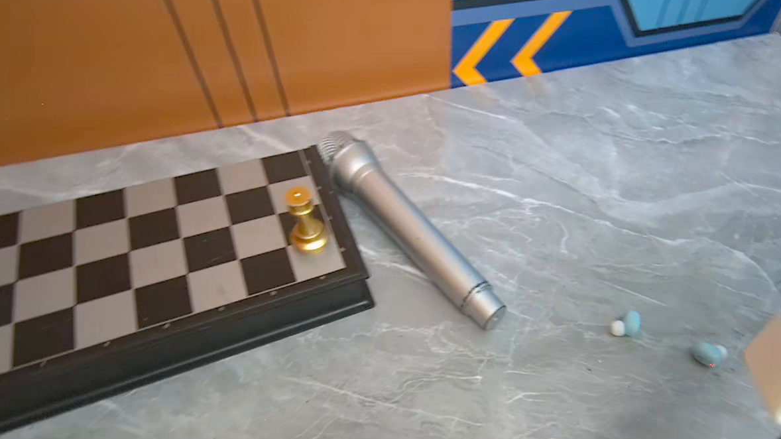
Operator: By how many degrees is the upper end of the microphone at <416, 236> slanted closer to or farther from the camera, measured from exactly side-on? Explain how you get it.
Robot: Ends: upper <324, 137>; lower <497, 323>
Axis, lower to upper (right, down, forward): (-0.58, -0.58, 0.57)
Result: farther by 34 degrees
